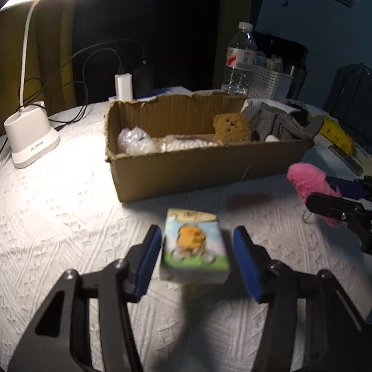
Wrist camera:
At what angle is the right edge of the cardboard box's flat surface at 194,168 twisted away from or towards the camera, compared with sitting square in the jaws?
Away by 18 deg.
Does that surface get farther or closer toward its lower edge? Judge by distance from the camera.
Farther.
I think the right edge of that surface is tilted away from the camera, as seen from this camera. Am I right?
Yes.
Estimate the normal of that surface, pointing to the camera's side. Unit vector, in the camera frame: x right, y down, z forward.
x=0.28, y=0.82, z=-0.50
